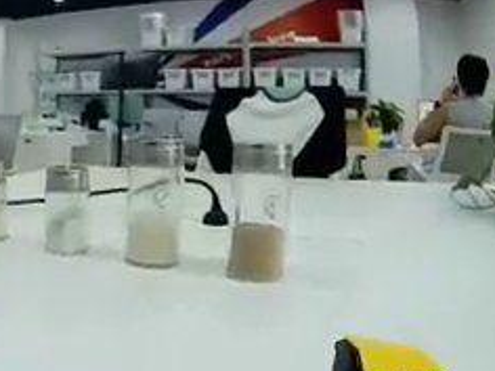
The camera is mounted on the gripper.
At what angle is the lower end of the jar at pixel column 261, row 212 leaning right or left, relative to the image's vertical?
left by 2 deg

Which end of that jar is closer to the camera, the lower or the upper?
the upper end

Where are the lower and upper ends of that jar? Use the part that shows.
column 257, row 282 and column 262, row 143

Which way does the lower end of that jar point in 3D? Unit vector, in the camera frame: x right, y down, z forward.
[-0.01, 0.99, 0.12]

